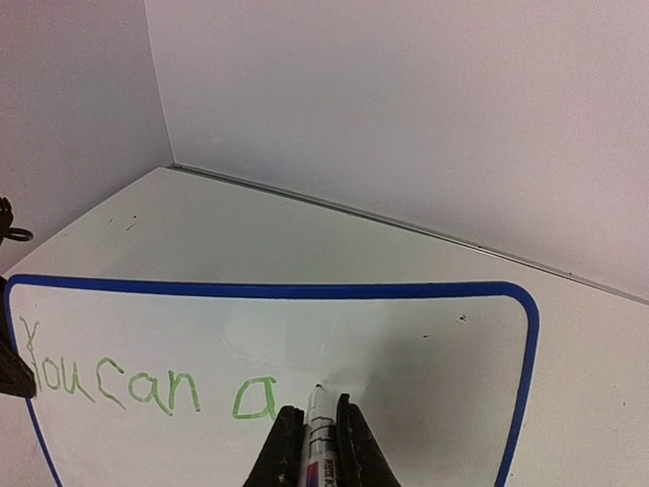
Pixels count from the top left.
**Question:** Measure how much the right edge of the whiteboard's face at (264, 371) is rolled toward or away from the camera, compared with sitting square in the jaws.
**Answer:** 6 deg toward.

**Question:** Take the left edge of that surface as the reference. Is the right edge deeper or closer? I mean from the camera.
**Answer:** Closer.

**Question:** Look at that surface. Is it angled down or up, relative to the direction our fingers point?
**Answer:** Up.

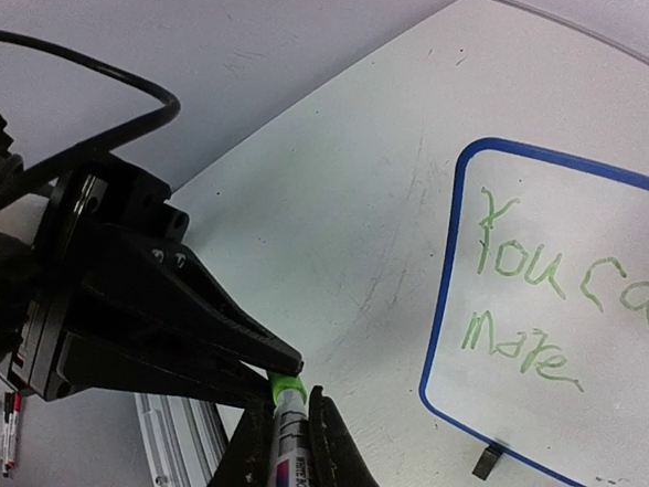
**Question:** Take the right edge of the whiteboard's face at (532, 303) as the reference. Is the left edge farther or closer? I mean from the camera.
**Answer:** Farther.

